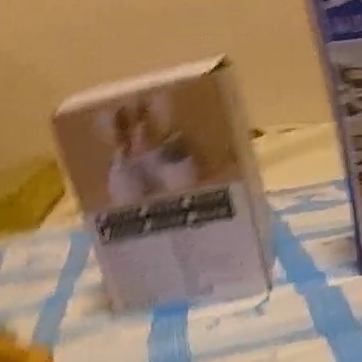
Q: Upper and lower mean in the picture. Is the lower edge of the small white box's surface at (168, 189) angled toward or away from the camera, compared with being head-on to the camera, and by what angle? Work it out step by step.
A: Normal (right, down, forward): x=-0.18, y=0.20, z=-0.96
Result: away from the camera by 13 degrees
